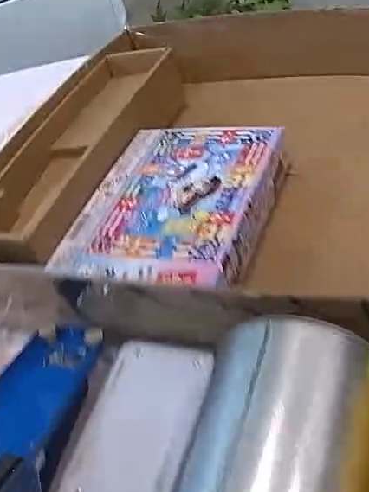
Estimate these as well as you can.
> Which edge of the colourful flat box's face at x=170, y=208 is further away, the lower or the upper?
upper
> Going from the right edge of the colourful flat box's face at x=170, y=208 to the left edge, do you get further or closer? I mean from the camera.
further
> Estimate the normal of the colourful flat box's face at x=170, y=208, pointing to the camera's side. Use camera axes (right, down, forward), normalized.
x=-0.29, y=-0.68, z=-0.67
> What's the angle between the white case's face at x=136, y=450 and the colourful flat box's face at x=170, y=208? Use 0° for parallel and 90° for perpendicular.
1°
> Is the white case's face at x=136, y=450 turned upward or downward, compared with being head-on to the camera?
up
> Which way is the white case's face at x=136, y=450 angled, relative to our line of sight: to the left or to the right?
left
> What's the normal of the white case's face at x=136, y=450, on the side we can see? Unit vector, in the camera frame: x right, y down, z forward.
x=-0.28, y=-0.69, z=-0.67
